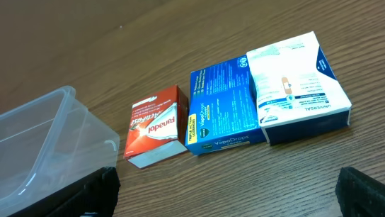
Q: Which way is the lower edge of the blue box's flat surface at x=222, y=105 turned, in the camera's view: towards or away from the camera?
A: towards
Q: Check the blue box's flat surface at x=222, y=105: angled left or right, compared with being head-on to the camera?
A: left
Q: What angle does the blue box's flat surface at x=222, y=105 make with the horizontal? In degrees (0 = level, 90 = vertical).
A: 1 degree
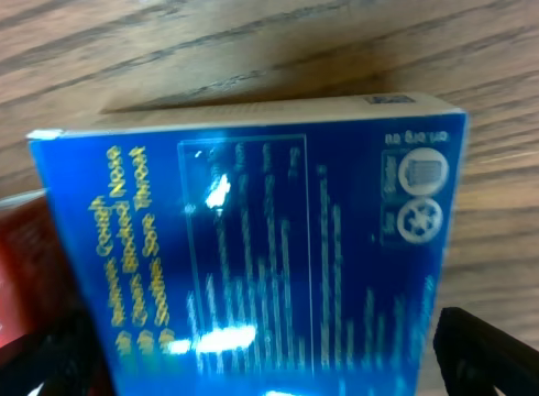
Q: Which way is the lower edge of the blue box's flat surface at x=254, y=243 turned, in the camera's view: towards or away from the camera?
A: away
